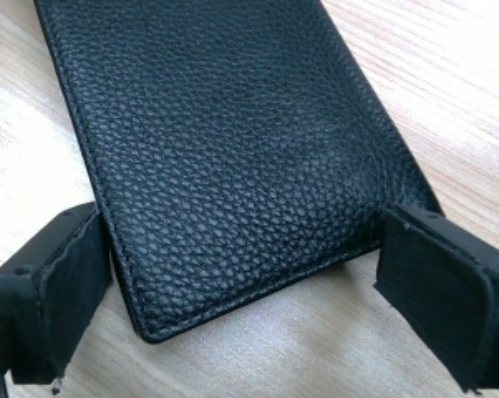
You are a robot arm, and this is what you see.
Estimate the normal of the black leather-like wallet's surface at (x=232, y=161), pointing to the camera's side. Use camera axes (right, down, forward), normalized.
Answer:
[0.20, -0.36, -0.91]
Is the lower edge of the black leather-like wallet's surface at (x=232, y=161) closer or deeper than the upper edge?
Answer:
Closer
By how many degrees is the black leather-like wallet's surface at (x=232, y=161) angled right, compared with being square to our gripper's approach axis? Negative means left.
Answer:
7
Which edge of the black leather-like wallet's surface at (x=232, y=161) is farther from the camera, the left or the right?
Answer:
Right
